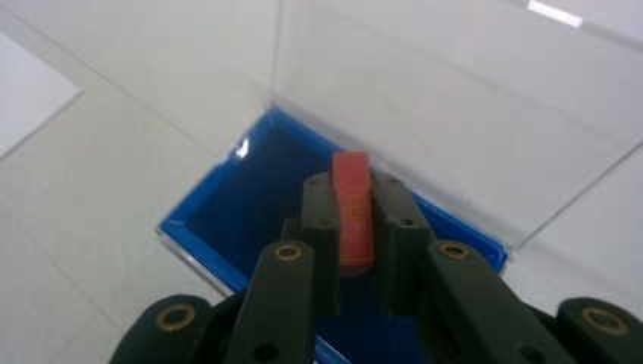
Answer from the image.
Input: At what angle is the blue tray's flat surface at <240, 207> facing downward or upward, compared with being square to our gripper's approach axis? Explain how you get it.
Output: Normal (right, down, forward): (-0.01, -0.41, -0.91)
Fingers: (-0.01, -0.31, 0.95)
Result: up by 42 degrees
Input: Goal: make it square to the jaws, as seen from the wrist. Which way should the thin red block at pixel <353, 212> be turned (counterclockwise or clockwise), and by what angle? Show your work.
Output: Ends: upper <348, 151>; lower <359, 276>
Axis, lower to upper (right, down, forward): (-0.05, -0.91, 0.41)
Fingers: (-0.01, -0.31, 0.95)
Result: turn it CW by 4 degrees
